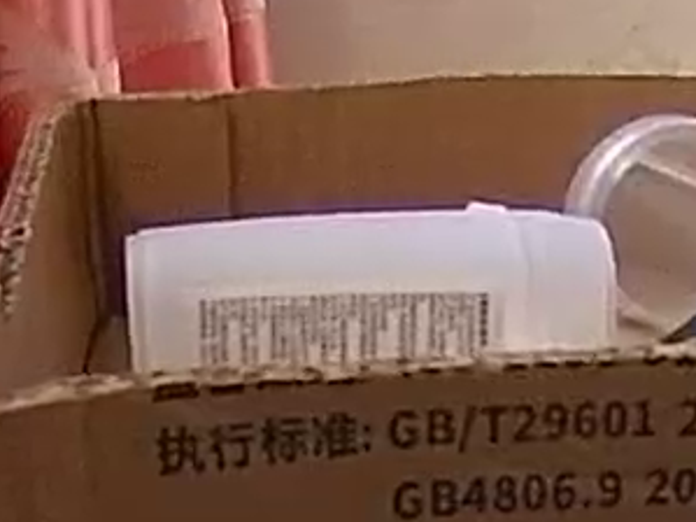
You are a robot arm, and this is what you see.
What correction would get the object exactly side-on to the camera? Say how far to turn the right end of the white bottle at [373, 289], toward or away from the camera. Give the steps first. Ends: right [622, 279]; left [124, 311]
Axis, left to right (right, down, forward): [0.99, -0.06, 0.13]
Result: turn it toward the camera by 8 degrees
